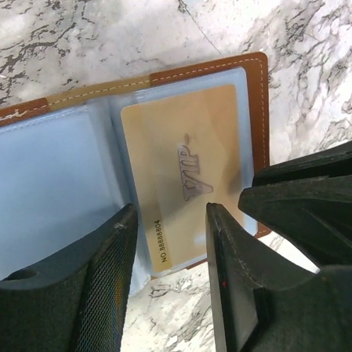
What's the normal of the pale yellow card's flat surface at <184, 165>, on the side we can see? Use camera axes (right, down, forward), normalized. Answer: [0.40, 0.33, -0.86]
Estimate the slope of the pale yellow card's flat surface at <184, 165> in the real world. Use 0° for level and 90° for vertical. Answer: 11 deg
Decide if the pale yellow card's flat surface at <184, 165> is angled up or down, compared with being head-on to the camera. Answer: Down
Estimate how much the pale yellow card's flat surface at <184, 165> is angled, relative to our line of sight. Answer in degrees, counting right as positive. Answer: 26
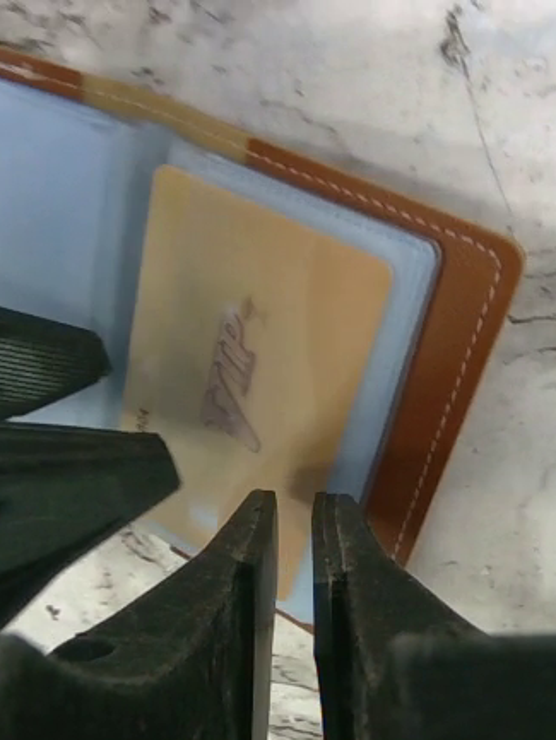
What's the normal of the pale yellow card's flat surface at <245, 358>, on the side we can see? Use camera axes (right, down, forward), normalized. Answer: [-0.48, 0.27, -0.84]
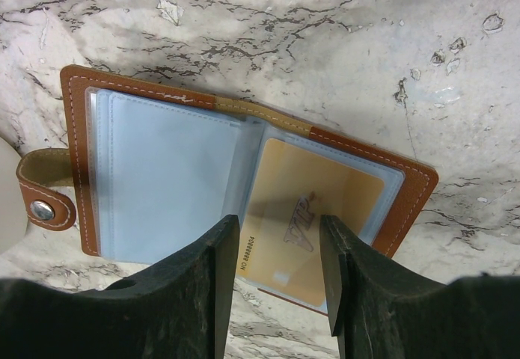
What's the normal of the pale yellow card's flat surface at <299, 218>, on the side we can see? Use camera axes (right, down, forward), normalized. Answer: [-0.27, 0.43, -0.86]
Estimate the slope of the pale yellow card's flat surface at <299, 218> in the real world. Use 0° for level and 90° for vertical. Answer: 4 deg
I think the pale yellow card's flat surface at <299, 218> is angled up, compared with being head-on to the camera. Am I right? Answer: No
